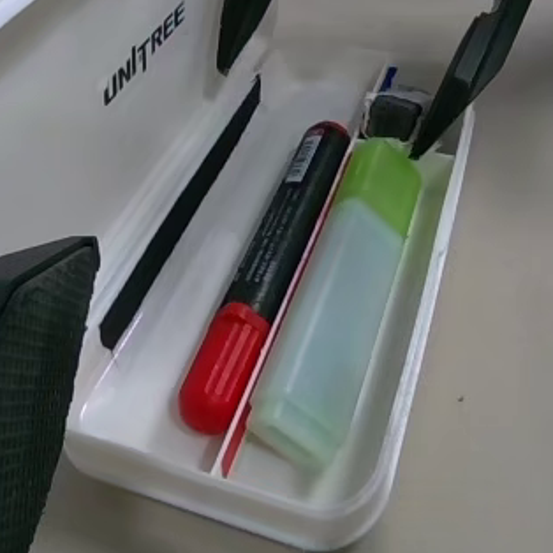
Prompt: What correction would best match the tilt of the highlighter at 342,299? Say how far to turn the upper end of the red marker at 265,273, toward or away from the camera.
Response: Turn it toward the camera by 1 deg.

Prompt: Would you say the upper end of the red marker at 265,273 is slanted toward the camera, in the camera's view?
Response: No.

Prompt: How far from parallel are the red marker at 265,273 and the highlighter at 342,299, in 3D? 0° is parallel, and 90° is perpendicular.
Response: 2 deg.

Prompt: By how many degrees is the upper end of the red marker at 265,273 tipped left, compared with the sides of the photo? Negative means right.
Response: -25

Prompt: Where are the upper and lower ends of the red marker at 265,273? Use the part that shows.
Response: 335,122 and 193,429

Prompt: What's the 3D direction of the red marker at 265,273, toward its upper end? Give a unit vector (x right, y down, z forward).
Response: [0.33, -0.74, 0.58]

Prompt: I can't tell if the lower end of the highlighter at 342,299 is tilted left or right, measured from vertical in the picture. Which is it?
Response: Left.

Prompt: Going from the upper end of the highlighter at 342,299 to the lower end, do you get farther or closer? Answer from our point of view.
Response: Closer.

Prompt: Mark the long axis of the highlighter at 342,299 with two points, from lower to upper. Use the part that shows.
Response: 287,464 and 396,139

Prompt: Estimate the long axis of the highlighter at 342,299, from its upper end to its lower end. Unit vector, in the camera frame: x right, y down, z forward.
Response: [-0.32, 0.76, -0.56]

